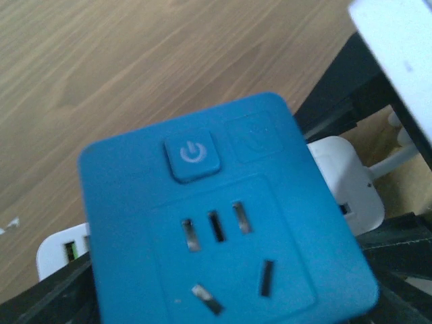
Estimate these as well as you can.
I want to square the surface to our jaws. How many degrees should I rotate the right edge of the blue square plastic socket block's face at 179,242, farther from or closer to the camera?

turn it closer to the camera by 3 degrees

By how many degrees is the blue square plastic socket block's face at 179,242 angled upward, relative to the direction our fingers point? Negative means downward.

44

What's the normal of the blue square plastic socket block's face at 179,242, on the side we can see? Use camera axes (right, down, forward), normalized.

x=0.04, y=-0.33, z=-0.94

